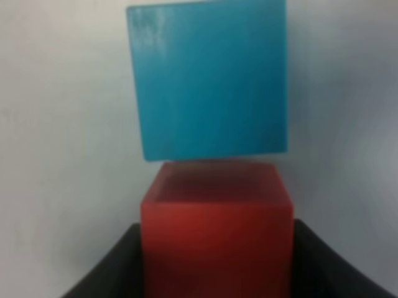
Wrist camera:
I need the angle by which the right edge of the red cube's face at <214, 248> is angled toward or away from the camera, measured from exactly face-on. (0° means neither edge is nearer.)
0 deg
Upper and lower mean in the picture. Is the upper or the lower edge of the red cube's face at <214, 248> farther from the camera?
the lower edge
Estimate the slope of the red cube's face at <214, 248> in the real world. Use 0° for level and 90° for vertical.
6 deg
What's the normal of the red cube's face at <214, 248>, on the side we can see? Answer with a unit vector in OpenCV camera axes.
x=-0.04, y=0.21, z=-0.98
